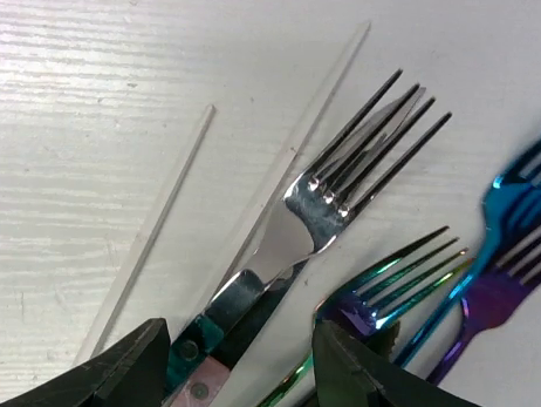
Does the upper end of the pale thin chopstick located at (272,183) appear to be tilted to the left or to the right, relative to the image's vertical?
right
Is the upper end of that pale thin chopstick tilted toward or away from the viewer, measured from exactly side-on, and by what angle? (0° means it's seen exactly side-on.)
away by 5 deg
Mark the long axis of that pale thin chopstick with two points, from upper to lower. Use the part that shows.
(367,22) and (188,325)
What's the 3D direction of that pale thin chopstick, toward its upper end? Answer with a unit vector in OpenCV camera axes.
x=0.51, y=-0.86, z=0.04
